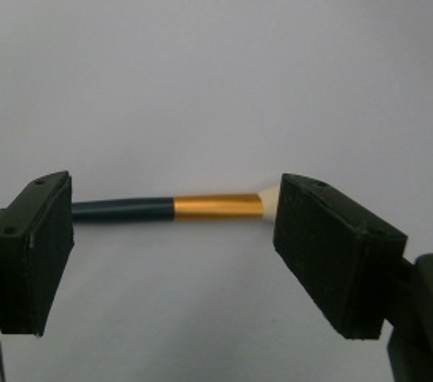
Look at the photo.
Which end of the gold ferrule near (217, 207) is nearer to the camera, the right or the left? left
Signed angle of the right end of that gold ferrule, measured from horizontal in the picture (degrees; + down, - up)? -2
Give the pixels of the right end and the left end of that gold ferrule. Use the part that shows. (262, 205) and (174, 209)
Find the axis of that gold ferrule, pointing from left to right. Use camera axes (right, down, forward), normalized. x=0.97, y=-0.04, z=0.25
